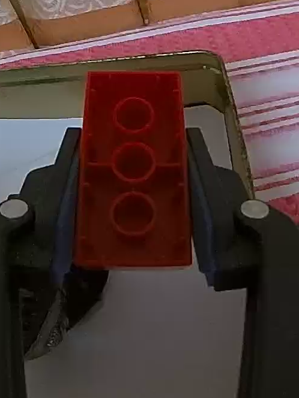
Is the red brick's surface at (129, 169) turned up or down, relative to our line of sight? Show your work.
Normal (right, down, forward): x=0.02, y=-0.19, z=-0.98
Result: Up
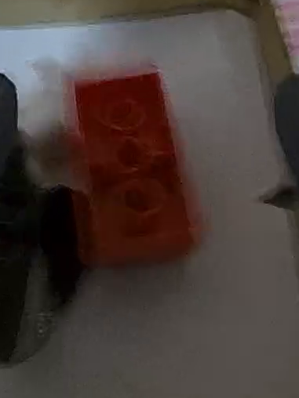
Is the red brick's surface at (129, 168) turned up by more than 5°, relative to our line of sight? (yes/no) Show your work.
Normal (right, down, forward): x=-0.08, y=-0.39, z=-0.92
Result: Yes
